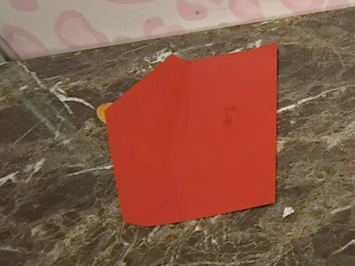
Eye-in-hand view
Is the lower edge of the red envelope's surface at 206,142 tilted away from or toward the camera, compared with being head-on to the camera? Toward
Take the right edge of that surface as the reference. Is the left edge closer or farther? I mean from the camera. Farther
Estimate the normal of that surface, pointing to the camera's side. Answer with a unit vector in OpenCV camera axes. [-0.39, -0.66, -0.64]
